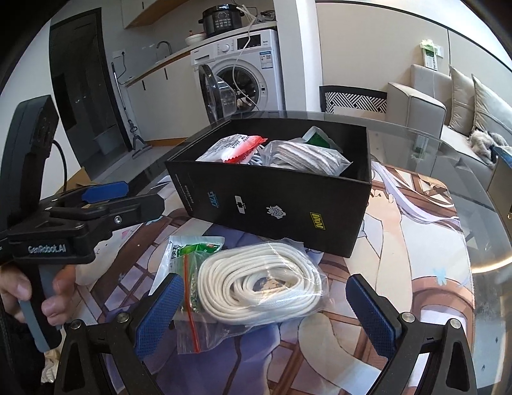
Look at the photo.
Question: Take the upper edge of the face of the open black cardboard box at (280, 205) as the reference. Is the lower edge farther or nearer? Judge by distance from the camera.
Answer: Farther.

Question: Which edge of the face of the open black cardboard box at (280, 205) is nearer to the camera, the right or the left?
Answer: The right edge.

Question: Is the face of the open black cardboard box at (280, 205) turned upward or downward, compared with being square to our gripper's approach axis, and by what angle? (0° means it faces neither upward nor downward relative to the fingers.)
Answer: 33 degrees downward.

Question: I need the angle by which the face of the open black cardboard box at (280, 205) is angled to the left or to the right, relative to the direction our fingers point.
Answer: 28 degrees to the left.

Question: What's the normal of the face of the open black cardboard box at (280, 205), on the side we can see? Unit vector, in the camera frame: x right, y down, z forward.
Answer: (-0.44, 0.59, -0.68)

